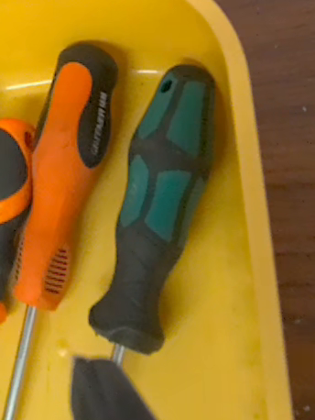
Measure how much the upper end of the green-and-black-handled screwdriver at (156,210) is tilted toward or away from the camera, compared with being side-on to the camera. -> Away by 5°
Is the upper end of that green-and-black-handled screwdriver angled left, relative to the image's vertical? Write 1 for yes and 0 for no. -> 0
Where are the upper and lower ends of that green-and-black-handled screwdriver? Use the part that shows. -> (194,65) and (117,362)
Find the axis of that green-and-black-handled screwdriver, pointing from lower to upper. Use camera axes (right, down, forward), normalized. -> x=0.29, y=-0.95, z=0.08
